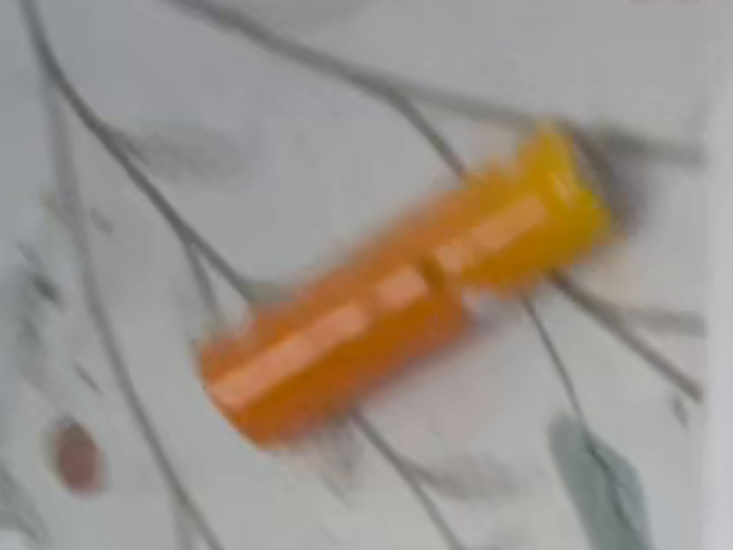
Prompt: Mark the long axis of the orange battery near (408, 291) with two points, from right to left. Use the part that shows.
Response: (586, 167) and (226, 417)

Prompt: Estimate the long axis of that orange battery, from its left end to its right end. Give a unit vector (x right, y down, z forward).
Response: (0.78, -0.55, -0.29)

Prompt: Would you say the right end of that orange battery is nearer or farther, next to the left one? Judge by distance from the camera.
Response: nearer

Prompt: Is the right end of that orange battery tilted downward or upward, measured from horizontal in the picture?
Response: upward

